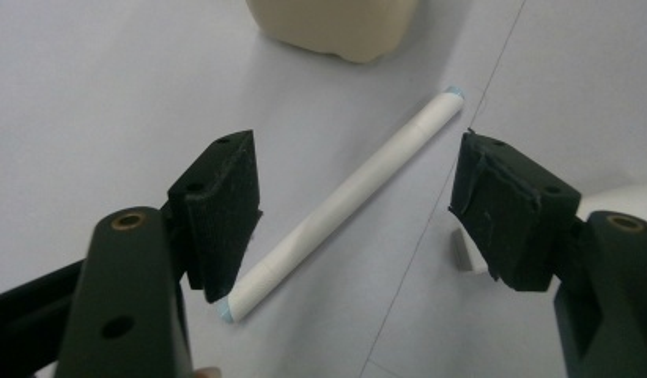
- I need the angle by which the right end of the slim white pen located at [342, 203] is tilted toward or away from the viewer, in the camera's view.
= 7° away from the viewer
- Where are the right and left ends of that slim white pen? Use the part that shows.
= [460, 91] and [222, 317]
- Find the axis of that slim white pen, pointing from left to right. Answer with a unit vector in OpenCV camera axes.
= (0.73, -0.68, 0.09)
